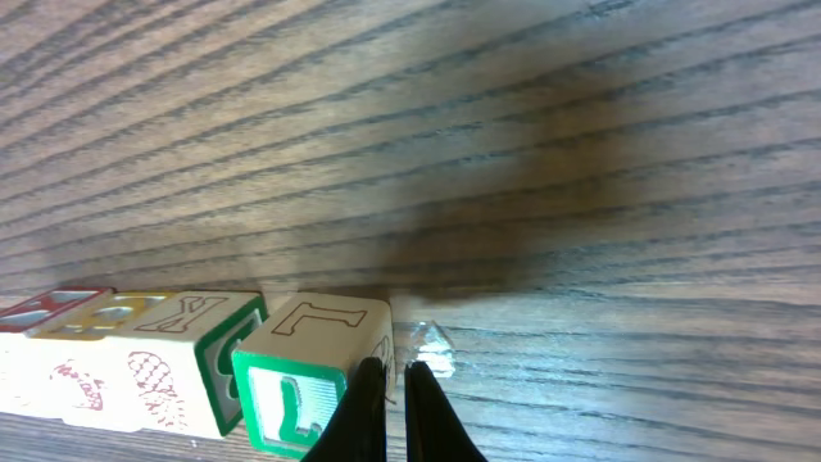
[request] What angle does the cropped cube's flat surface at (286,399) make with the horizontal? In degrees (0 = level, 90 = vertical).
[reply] 4°
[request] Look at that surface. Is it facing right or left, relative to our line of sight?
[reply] left
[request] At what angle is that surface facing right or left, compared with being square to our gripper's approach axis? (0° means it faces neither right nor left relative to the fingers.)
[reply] left by 19°
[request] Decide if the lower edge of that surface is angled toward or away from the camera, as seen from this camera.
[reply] away from the camera
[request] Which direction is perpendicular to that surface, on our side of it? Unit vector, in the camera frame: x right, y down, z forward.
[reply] x=-0.32, y=0.27, z=-0.91
